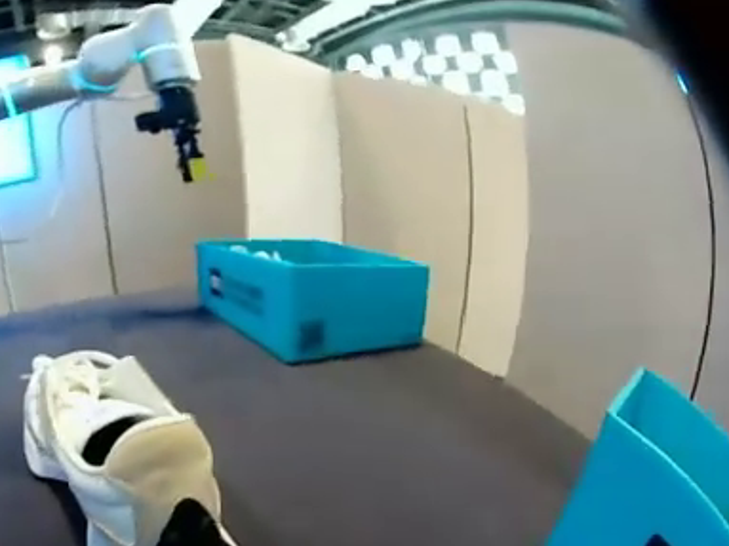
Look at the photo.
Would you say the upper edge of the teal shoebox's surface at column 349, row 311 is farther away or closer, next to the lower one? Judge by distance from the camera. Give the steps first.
Normal (right, down, forward): x=0.68, y=0.18, z=-0.71
Result: Closer.
